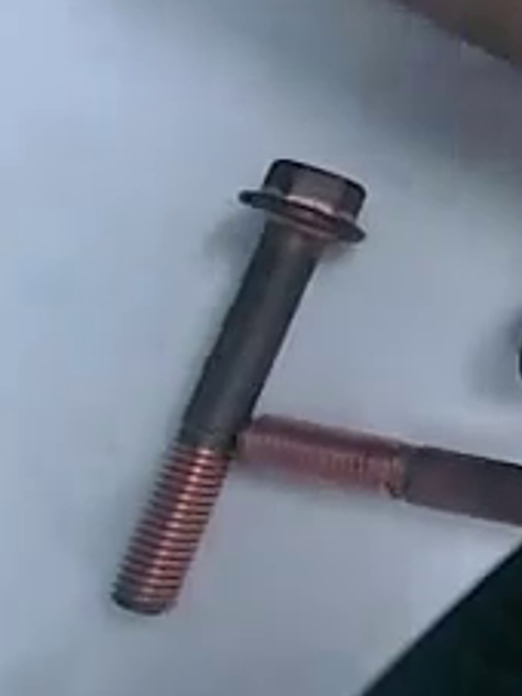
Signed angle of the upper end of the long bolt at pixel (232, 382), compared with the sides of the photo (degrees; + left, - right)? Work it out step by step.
Ends: upper (321, 170); lower (138, 611)
Result: -23
